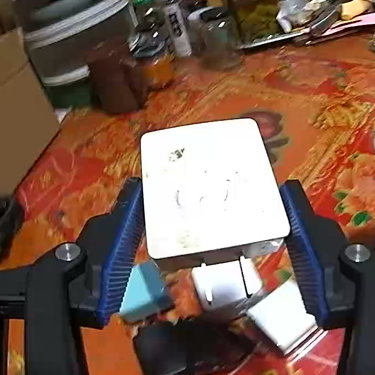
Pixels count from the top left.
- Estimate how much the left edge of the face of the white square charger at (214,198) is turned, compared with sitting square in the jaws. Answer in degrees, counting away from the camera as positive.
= 3
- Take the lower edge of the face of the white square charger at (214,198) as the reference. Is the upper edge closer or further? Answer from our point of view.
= Further.
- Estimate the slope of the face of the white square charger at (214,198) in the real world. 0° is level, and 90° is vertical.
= 24 degrees.
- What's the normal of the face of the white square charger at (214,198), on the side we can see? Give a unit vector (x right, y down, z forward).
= [-0.10, -0.42, -0.90]
